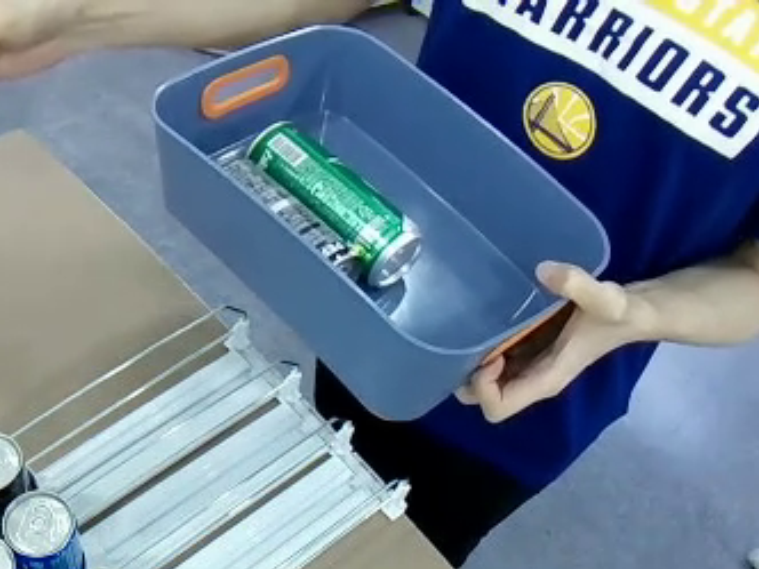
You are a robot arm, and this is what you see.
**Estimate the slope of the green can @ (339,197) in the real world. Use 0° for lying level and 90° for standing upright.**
3 degrees.

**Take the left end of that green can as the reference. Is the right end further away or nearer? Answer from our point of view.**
Nearer.

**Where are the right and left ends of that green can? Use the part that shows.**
(415,264) and (262,132)

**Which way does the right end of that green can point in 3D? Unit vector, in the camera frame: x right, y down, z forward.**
x=0.69, y=0.66, z=-0.29

